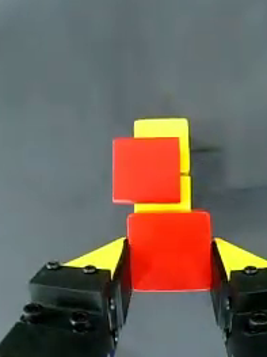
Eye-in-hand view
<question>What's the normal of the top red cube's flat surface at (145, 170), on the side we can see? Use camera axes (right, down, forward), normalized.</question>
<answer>x=-0.16, y=-0.10, z=-0.98</answer>
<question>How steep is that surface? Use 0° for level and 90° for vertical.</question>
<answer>2 deg</answer>
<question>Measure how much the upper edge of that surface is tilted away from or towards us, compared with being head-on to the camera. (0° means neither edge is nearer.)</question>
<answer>away from us by 7 deg</answer>
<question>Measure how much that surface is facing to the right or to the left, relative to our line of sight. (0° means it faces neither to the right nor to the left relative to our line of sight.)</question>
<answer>to the left by 7 deg</answer>
